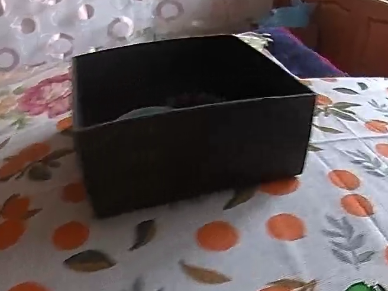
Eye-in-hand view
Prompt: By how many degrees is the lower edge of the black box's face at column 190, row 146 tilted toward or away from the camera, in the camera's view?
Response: away from the camera by 33°

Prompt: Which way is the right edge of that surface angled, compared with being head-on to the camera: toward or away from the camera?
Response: away from the camera

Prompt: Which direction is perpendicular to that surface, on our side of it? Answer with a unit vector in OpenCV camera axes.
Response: x=0.28, y=0.52, z=-0.81

